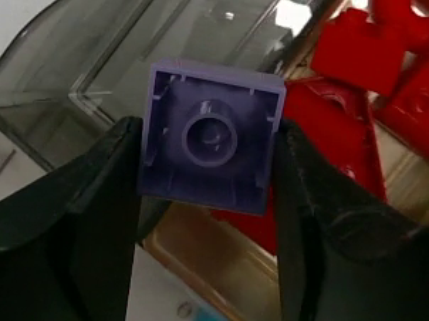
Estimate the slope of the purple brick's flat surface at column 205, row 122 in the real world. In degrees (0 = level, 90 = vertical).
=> 6 deg.
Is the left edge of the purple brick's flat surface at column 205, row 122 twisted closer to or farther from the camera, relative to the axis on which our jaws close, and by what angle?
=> 1 deg farther from the camera.
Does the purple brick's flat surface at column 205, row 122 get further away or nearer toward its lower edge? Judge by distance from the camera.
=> Further away.
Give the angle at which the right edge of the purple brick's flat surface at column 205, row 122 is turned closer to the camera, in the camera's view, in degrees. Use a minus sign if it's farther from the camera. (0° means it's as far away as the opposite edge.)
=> 4
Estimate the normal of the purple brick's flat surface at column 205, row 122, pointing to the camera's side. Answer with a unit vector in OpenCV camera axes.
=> (-0.06, 0.24, -0.97)
